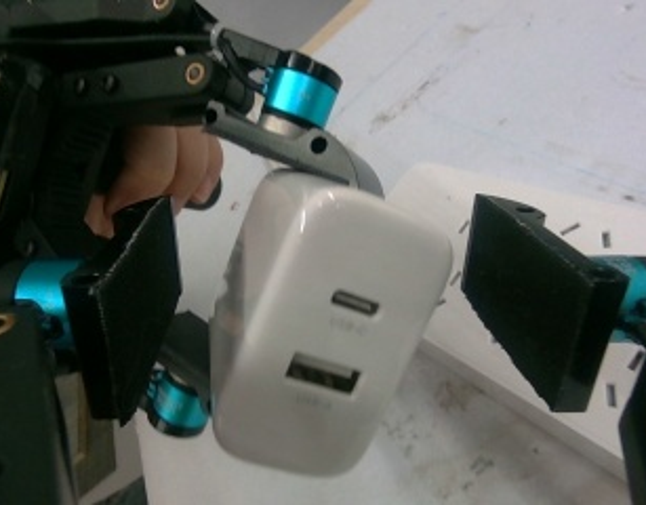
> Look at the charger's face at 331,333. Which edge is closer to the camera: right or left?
the left edge
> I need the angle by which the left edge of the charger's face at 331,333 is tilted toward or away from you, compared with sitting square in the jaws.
5° toward me
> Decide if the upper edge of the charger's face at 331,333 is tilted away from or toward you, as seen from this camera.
toward me
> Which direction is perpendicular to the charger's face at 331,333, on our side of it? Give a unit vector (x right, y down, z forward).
x=0.16, y=0.21, z=-0.96
